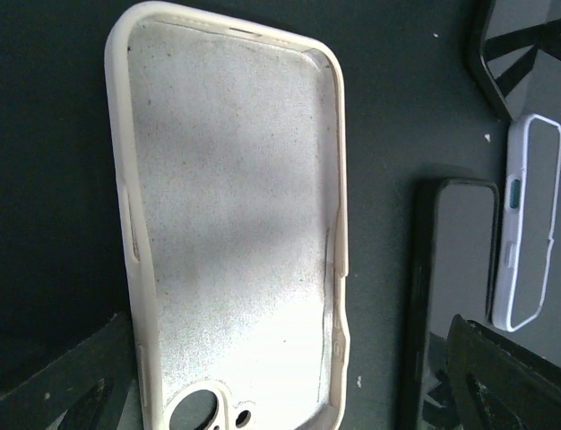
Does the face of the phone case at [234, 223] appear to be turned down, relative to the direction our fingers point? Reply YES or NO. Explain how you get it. Normal (right, down, forward): (0.59, 0.10, -0.80)
Fingers: (0.03, -0.42, 0.91)
Result: NO
